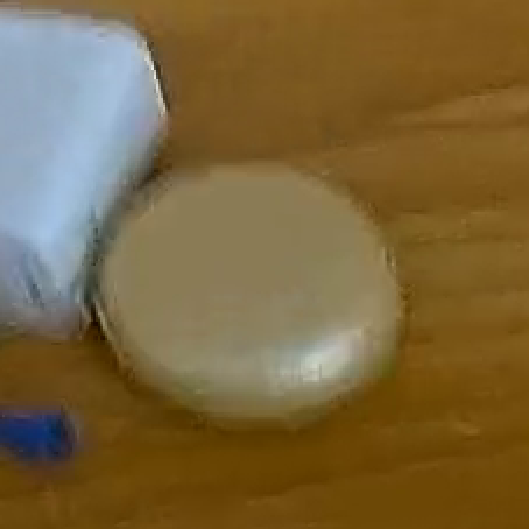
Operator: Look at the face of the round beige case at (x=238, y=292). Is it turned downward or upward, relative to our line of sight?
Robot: Up.
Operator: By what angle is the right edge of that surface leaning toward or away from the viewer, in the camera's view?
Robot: 8 degrees toward.
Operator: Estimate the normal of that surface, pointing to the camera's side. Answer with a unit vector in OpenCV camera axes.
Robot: x=-0.10, y=-0.56, z=-0.82
